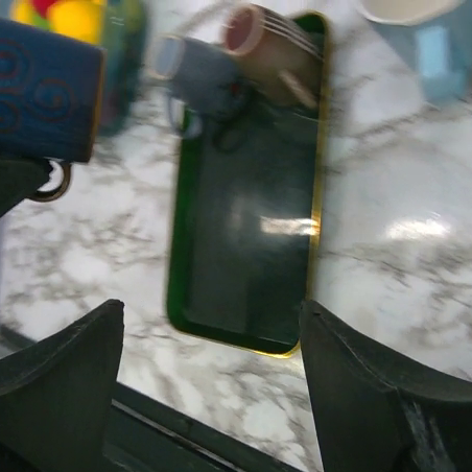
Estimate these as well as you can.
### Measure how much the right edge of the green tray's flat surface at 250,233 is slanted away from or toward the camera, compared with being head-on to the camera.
toward by 36 degrees

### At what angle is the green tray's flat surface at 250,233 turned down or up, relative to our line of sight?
up by 7 degrees

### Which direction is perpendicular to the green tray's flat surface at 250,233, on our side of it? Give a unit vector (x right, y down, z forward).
[-0.61, -0.10, -0.78]

